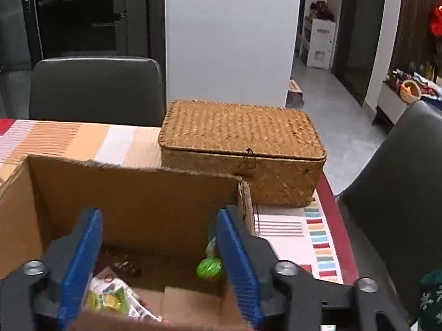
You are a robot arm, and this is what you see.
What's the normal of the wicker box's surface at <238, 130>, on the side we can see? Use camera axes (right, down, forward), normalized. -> (0.10, -0.78, -0.62)
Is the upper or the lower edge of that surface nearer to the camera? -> Lower
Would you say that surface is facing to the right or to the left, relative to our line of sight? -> Right
